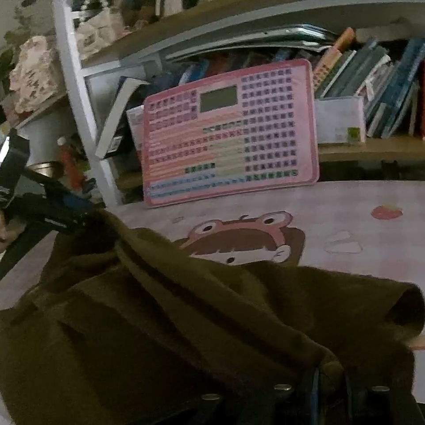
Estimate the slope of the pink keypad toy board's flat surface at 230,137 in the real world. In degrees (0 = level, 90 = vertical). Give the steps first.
Normal (right, down, forward): (-0.43, 0.01, -0.90)
Up: (-0.29, -0.88, -0.37)
Result: 63°
